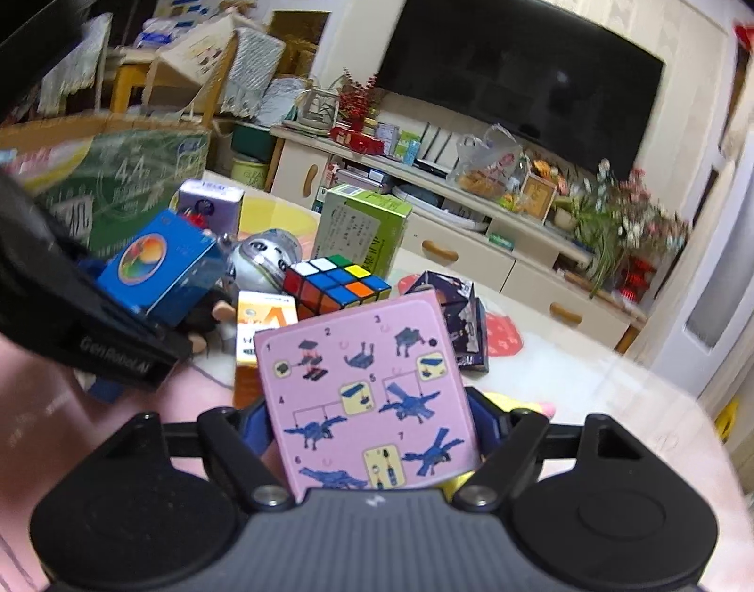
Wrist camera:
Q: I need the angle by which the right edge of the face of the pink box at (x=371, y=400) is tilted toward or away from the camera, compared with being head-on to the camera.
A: 2 degrees toward.
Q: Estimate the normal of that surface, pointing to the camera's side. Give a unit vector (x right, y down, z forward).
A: (-0.03, -0.31, -0.95)
